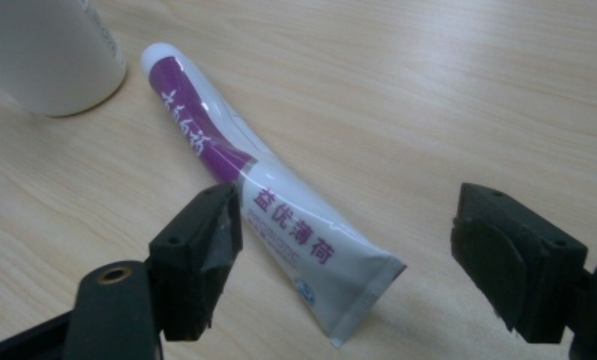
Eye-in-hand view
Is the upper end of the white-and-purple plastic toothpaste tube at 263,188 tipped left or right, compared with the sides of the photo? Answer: Left.
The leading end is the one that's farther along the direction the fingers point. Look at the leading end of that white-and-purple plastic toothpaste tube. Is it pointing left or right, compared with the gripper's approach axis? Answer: Left.
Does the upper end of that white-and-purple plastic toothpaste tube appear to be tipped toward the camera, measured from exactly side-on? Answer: No.
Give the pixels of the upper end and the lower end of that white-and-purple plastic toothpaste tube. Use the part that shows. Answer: 148,47 and 370,317
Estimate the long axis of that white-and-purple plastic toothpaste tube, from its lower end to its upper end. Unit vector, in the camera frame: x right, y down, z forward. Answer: [-0.58, -0.63, 0.52]
